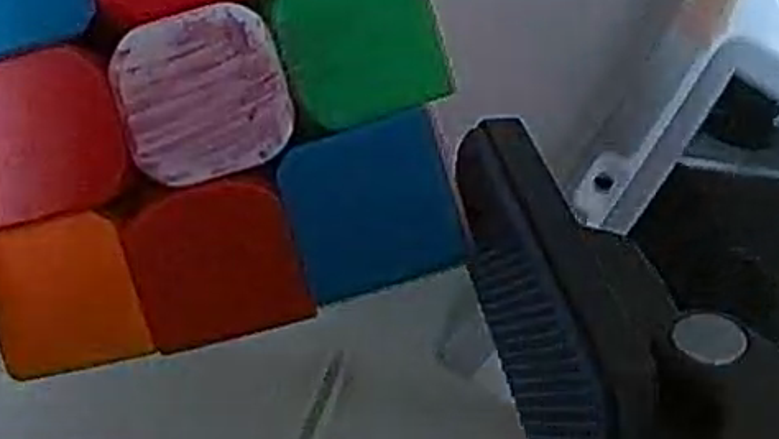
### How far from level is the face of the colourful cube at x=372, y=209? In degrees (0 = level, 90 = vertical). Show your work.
Normal (right, down, forward): [0.19, 0.22, -0.96]
Up: [-0.17, 0.39, -0.91]
Result: 23 deg

